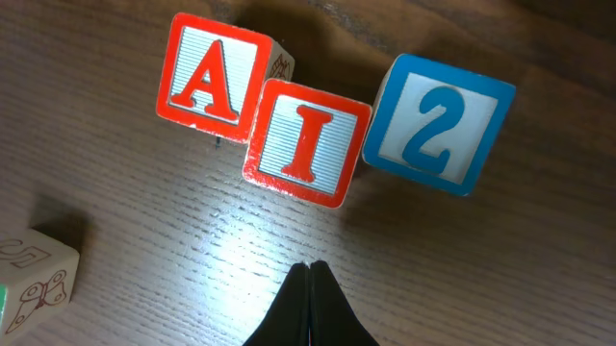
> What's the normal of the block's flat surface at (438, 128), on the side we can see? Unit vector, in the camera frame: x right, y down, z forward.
[-0.16, 0.17, -0.97]
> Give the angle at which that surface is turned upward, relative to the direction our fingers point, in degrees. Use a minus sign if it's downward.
15
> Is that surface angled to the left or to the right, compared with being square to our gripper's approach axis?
To the left
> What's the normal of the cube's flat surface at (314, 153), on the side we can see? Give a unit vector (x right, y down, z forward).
[-0.16, 0.16, -0.97]
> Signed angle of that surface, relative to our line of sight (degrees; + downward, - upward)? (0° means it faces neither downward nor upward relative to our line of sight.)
6
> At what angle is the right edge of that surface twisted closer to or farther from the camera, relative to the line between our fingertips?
9° closer to the camera
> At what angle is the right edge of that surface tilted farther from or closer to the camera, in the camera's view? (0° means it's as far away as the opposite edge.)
8° closer to the camera
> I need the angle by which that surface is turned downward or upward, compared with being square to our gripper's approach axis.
15° upward
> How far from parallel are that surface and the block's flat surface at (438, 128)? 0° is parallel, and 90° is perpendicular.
0°
